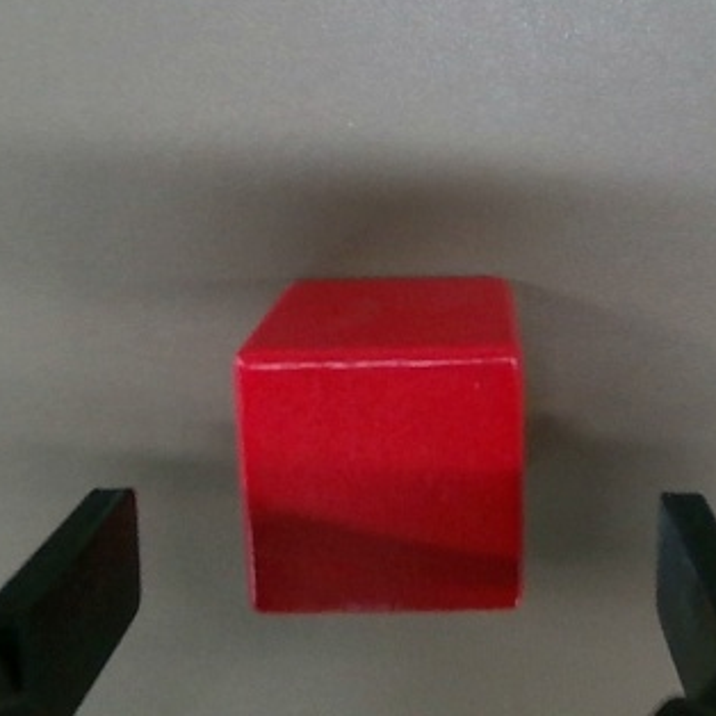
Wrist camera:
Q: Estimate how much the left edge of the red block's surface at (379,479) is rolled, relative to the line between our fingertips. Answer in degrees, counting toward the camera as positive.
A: -1
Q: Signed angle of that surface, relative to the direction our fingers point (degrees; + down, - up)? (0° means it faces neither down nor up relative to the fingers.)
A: 4
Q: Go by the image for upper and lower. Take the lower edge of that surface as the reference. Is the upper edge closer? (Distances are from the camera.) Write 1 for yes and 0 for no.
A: 1
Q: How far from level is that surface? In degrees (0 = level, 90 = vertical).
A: 1 degree.
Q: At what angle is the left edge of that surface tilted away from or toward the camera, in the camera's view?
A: Away from the camera by 7 degrees.
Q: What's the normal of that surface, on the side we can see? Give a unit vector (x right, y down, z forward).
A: x=-0.13, y=0.35, z=-0.93
